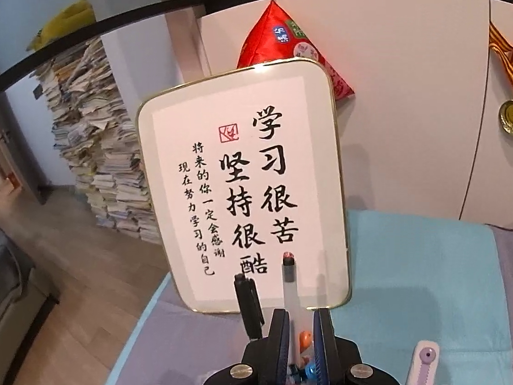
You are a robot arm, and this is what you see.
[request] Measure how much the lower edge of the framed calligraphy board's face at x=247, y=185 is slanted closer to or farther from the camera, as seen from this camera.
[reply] Farther by 11 degrees
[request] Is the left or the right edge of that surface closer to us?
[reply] Right
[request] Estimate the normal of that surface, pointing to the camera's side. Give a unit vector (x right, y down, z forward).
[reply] (-0.23, 0.20, -0.95)
